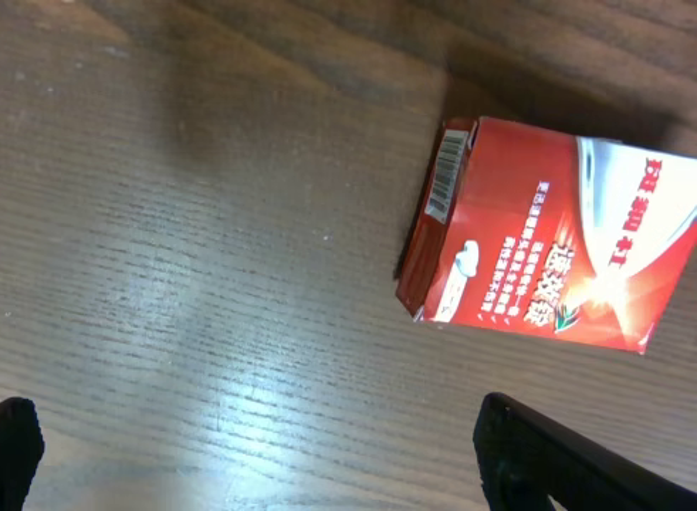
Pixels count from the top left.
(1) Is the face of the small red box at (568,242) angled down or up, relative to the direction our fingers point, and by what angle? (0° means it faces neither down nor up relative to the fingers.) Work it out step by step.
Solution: Normal (right, down, forward): x=0.21, y=0.27, z=-0.94
Fingers: x=-0.19, y=-0.44, z=0.88
Result: 10° up
